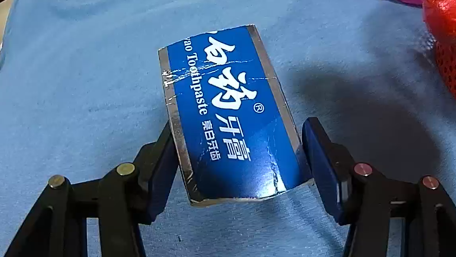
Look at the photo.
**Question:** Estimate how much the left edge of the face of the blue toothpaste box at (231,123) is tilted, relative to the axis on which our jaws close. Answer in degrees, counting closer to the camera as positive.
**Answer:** 5

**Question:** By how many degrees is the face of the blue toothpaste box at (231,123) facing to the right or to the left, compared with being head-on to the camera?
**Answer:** 4 degrees right.

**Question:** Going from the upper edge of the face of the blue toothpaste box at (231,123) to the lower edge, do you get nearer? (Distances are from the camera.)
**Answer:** Yep.

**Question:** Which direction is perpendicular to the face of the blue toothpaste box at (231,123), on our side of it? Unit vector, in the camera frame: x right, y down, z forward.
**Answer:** x=0.05, y=-0.27, z=-0.96

